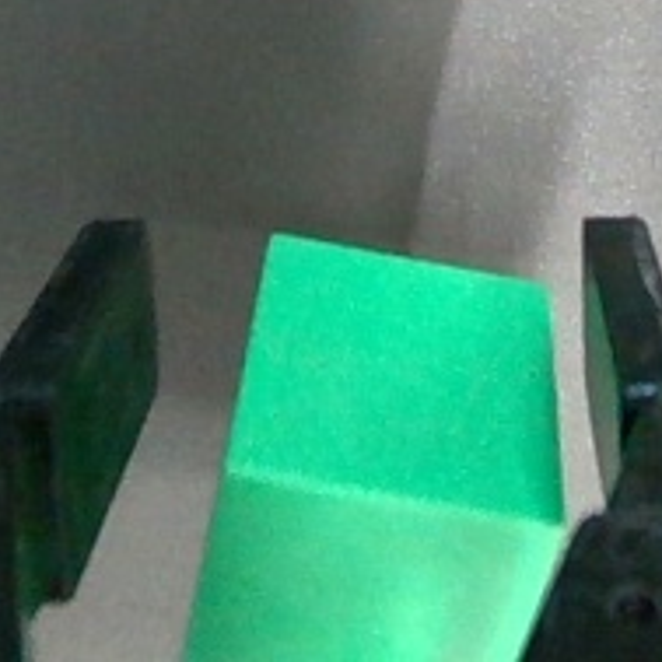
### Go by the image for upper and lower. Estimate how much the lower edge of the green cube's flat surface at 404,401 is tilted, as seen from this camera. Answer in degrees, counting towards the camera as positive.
43

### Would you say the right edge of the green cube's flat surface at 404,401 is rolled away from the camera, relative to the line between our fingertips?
Yes.

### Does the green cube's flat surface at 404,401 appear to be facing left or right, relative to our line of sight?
Right.

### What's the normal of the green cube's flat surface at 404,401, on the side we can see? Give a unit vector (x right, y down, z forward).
[0.15, -0.70, -0.70]

